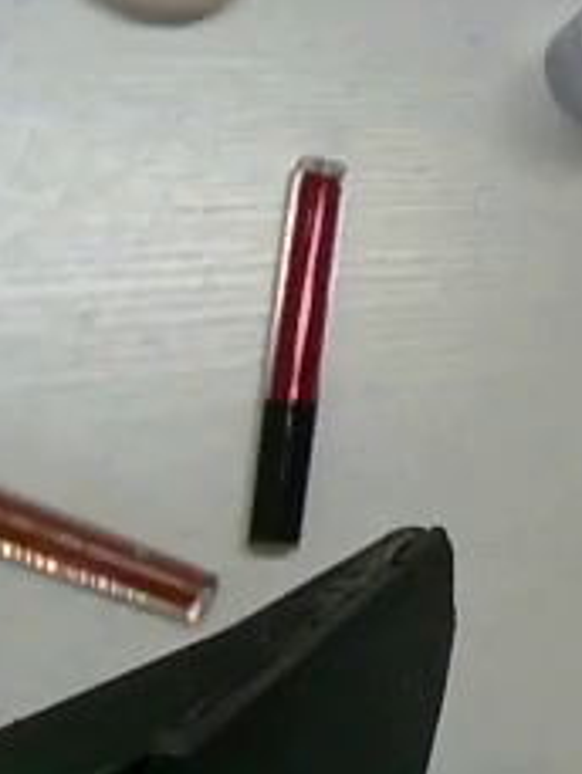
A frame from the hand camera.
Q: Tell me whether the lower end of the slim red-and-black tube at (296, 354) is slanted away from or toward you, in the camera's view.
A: Toward.
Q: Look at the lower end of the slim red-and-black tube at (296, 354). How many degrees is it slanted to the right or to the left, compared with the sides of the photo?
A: 7° left.
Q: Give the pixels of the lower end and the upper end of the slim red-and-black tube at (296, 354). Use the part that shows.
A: (271, 548) and (321, 159)
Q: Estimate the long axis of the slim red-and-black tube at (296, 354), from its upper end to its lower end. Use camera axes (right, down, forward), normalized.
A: (-0.12, 0.98, -0.18)
